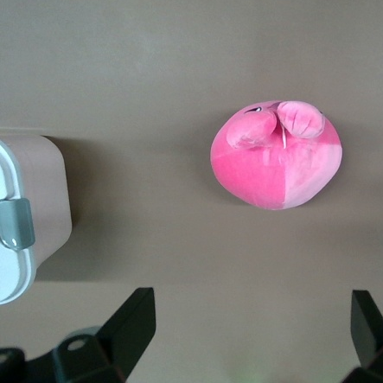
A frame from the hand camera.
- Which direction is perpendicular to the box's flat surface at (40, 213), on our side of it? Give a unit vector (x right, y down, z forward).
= x=1.00, y=-0.03, z=-0.08
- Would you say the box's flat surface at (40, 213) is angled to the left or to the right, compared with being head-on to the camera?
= Right
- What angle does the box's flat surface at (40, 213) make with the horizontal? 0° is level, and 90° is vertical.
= 80 deg
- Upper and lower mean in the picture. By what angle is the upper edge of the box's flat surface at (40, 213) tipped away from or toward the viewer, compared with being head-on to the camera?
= 3 deg away
